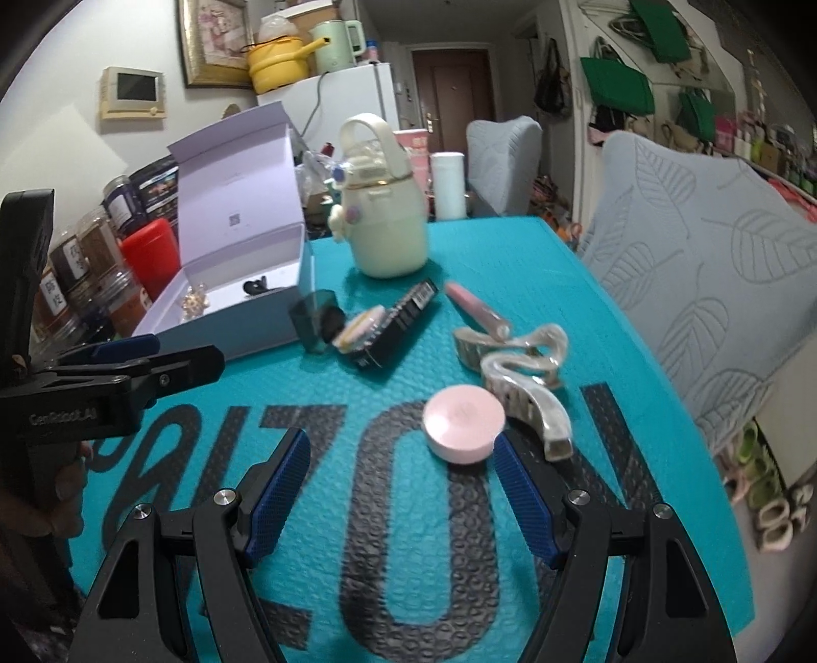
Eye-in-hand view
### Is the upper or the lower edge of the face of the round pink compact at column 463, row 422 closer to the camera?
Lower.

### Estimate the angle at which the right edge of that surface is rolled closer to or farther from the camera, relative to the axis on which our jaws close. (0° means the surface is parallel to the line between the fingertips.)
8° closer.

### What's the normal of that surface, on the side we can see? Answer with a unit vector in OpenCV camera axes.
[-0.12, -0.78, -0.62]

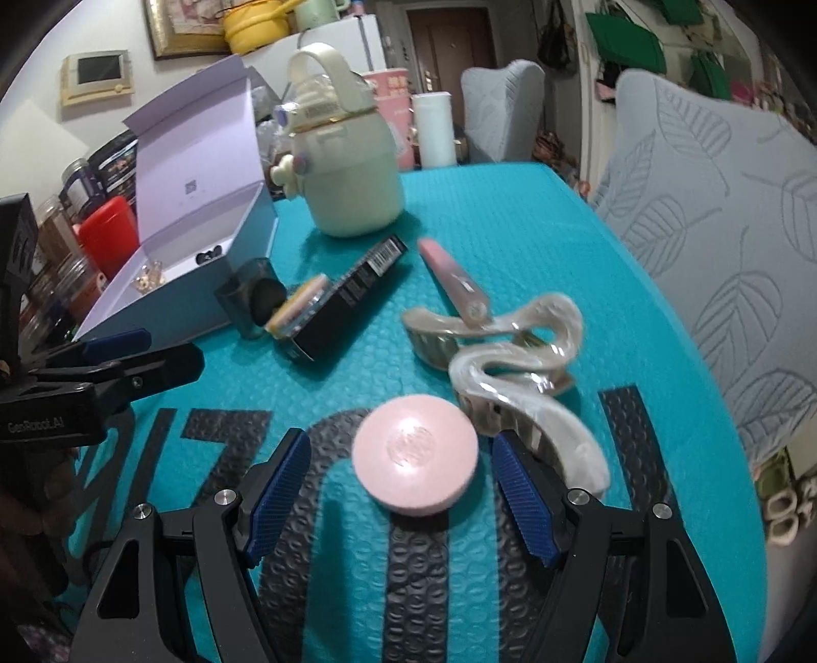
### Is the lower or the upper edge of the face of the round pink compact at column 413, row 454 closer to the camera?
Lower.

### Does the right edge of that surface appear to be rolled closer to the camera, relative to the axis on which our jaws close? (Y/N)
Y

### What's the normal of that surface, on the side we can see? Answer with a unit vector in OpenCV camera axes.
[-0.15, -0.69, -0.71]

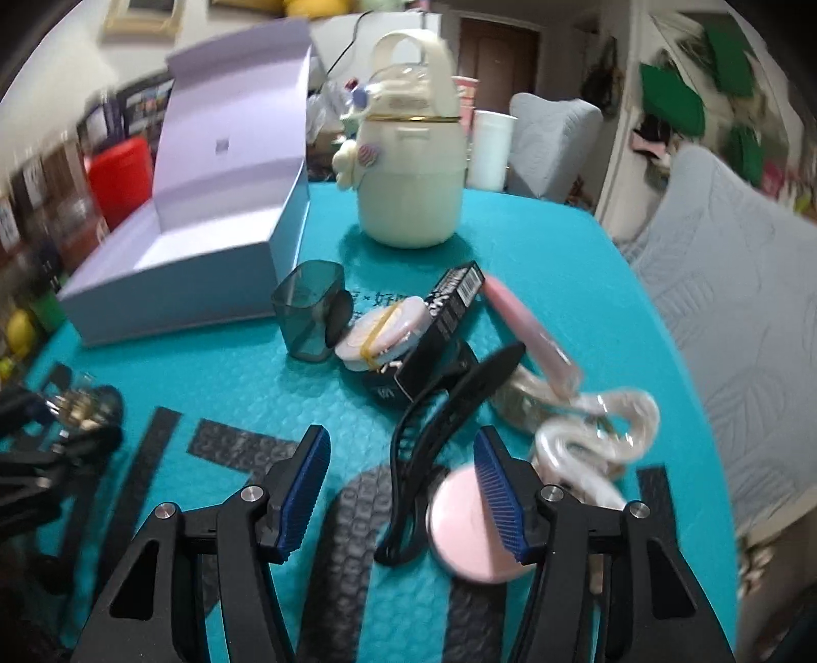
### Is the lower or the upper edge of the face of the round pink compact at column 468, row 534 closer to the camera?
Lower.

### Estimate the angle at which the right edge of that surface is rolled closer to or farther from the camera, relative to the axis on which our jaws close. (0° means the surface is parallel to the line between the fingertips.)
0°.

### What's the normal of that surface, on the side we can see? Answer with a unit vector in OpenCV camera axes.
[0.02, -0.71, -0.70]

